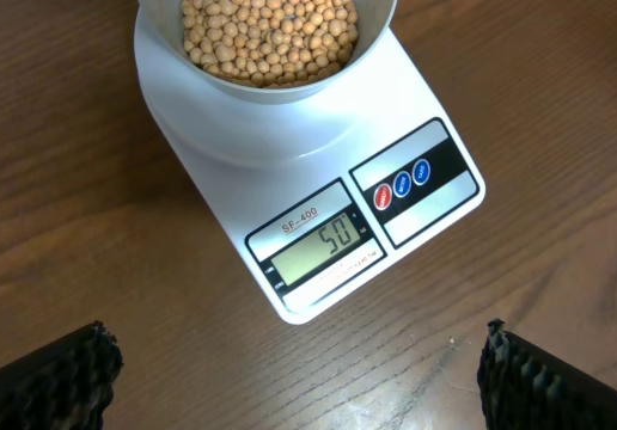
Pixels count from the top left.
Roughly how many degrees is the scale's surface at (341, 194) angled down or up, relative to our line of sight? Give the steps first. Normal (right, down, forward): [0.15, -0.03, -0.99]
Result: Up by 5°
